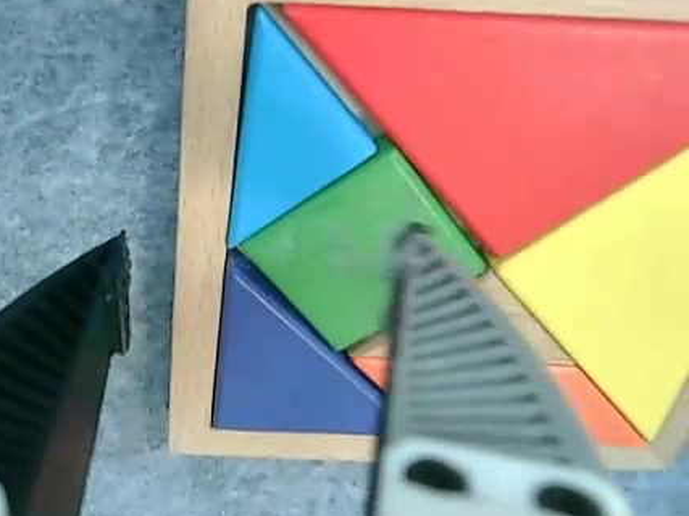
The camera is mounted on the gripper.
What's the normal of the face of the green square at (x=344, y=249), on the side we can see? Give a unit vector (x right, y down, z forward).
(0.14, 0.59, -0.79)
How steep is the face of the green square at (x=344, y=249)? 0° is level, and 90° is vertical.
1°
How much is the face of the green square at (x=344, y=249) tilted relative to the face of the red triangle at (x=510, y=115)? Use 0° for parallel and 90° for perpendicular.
1°
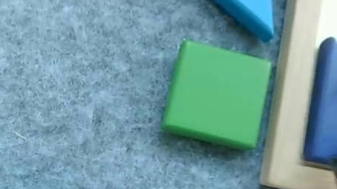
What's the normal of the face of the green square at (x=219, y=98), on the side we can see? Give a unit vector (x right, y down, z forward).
(0.21, -0.28, -0.94)
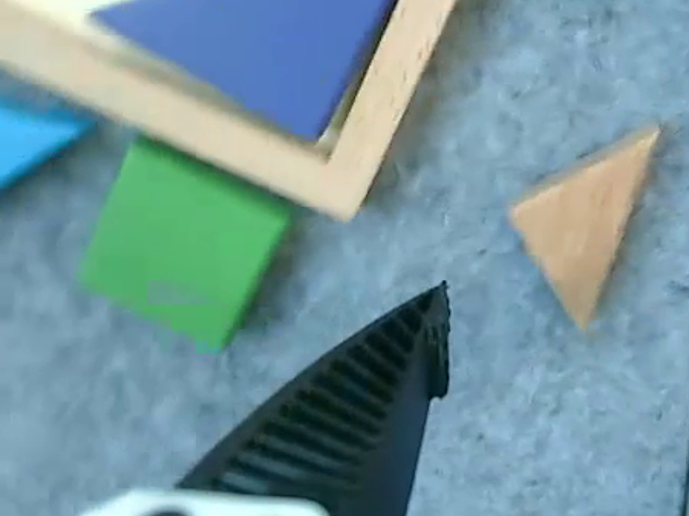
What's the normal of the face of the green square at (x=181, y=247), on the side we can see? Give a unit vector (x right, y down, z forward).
(-0.22, 0.44, -0.87)
